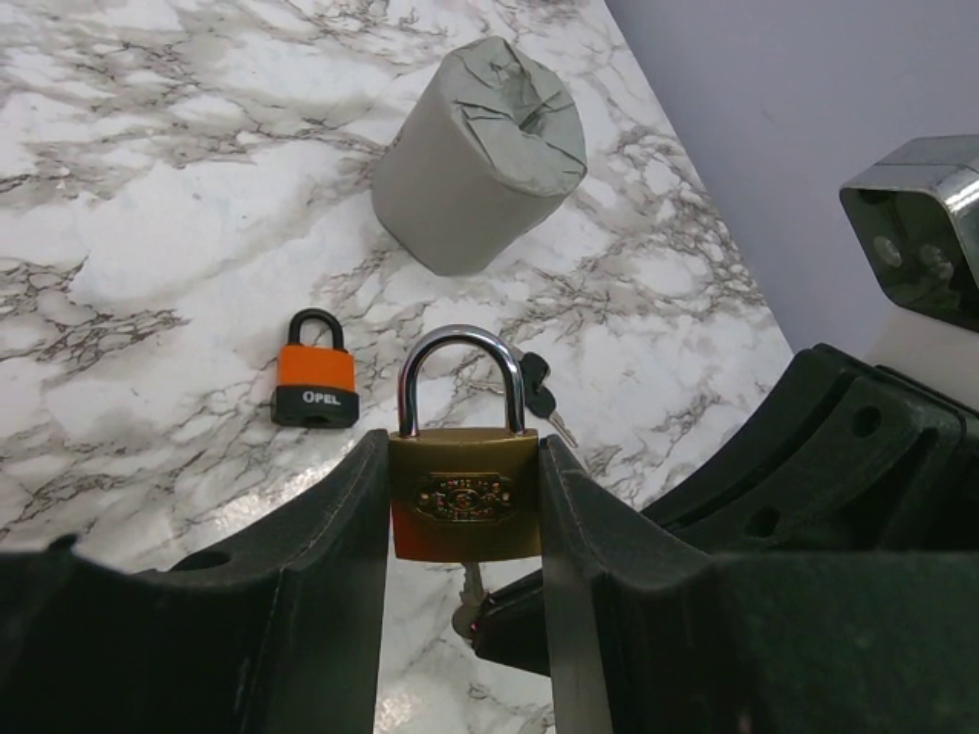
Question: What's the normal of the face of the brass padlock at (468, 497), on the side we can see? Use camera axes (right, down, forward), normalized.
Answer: x=-0.02, y=0.24, z=-0.97

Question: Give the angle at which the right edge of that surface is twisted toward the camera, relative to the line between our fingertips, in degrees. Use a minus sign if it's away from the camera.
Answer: 0

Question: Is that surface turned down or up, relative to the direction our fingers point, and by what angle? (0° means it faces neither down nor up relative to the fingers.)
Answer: 35° up

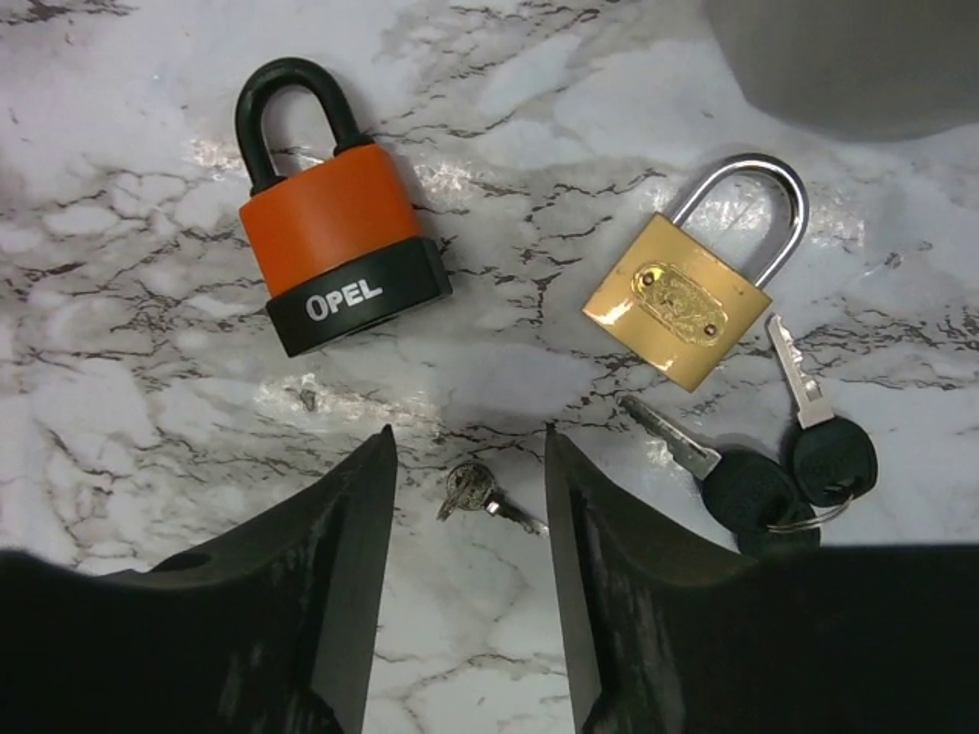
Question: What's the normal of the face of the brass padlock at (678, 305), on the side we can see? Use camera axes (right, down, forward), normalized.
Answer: x=-0.19, y=0.20, z=-0.96

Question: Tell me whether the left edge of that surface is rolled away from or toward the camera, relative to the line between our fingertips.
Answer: Away

